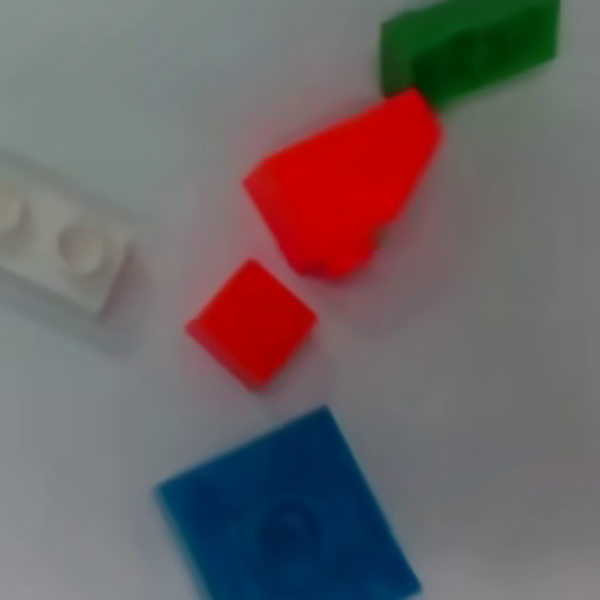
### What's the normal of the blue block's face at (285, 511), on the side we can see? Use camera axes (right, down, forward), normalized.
(0.27, -0.15, -0.95)

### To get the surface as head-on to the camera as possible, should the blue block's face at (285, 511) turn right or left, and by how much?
Turn it 15° left.

